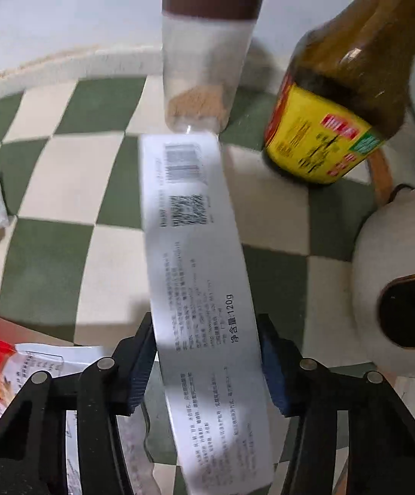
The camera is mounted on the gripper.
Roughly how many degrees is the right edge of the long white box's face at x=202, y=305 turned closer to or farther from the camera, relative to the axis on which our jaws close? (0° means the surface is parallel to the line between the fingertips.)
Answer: Farther from the camera by 8°.
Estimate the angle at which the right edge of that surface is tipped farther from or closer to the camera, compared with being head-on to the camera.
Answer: Farther from the camera by 7°.
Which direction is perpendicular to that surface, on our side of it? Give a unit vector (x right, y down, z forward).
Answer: [0.15, -0.36, -0.92]
